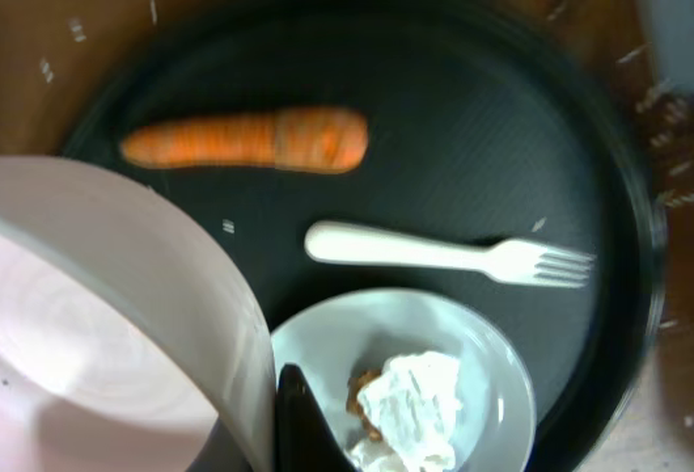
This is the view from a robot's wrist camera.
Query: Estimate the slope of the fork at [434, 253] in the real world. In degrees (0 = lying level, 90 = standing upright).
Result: 1°.
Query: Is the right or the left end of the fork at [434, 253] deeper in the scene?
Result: Right.
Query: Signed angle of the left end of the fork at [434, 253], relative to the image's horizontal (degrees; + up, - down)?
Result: 7
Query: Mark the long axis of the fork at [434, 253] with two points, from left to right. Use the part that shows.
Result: [305, 238] and [592, 272]
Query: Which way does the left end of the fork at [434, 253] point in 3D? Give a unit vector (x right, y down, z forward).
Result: [-0.97, -0.12, -0.20]
